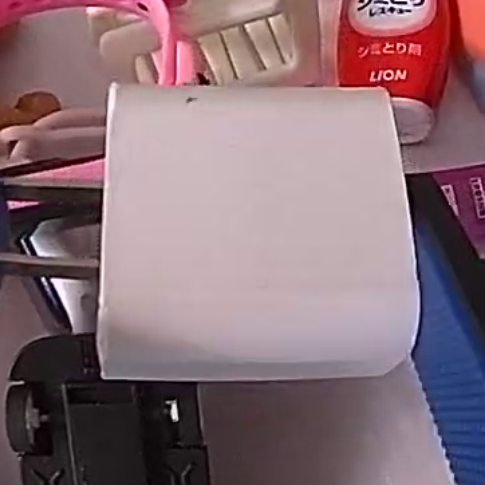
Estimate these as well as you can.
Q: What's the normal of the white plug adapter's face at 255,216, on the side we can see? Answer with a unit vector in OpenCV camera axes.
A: x=0.10, y=-0.32, z=-0.94
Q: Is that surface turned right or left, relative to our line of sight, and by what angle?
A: Right by 7°.
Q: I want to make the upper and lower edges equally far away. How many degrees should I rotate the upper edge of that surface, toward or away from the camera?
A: Turn it toward the camera by 20°.
